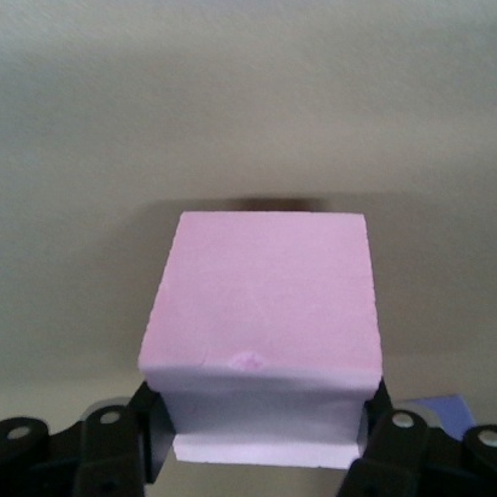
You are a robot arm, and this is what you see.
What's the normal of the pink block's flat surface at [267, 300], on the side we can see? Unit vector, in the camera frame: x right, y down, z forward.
[-0.06, -0.65, -0.76]
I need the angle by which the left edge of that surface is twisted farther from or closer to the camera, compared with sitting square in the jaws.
closer by 2°
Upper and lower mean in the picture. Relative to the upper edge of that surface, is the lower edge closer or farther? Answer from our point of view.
closer
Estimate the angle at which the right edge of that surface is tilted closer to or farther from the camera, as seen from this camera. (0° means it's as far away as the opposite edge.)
closer by 3°
